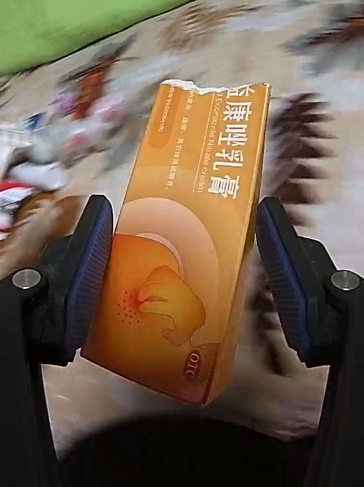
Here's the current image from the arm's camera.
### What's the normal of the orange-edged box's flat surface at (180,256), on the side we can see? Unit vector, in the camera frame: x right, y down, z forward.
x=-0.25, y=-0.11, z=-0.96

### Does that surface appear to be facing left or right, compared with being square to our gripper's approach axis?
Left.

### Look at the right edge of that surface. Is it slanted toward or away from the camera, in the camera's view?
Toward.

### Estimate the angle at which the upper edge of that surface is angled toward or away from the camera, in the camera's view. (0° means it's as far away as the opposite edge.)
Away by 5°.

